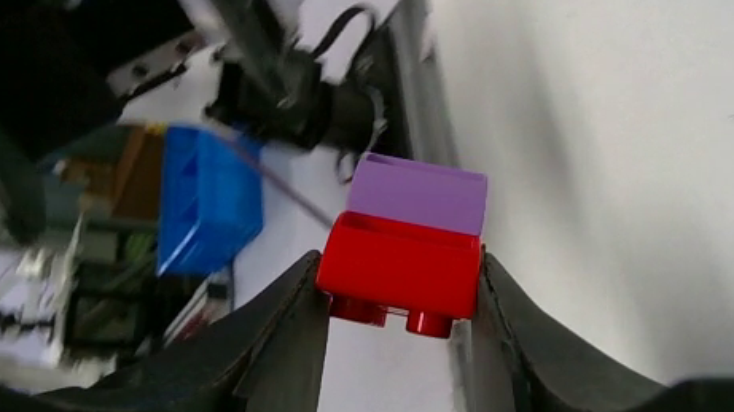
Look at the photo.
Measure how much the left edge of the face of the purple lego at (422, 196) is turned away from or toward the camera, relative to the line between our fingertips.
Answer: 4° toward
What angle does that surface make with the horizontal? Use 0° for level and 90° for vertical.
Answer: 61°
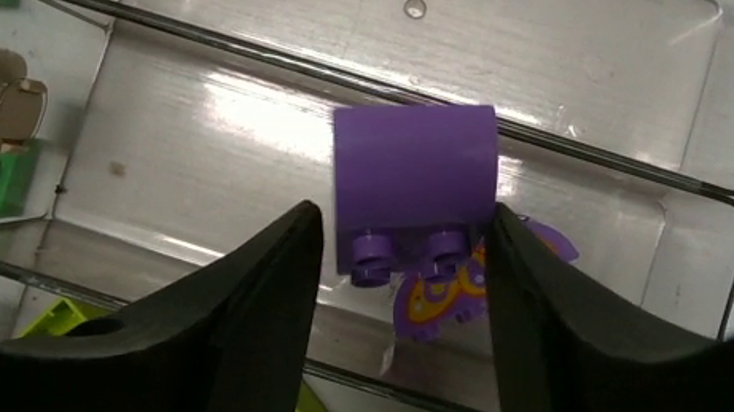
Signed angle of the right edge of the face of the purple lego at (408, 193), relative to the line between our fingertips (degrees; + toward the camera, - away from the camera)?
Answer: -5
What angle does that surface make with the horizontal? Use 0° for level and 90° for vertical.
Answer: 17°
